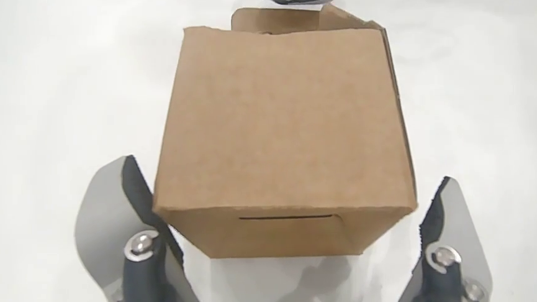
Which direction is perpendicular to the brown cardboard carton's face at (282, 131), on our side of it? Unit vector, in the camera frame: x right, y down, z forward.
x=-0.08, y=-0.54, z=-0.84
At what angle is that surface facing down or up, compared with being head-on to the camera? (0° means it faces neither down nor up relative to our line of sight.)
36° up
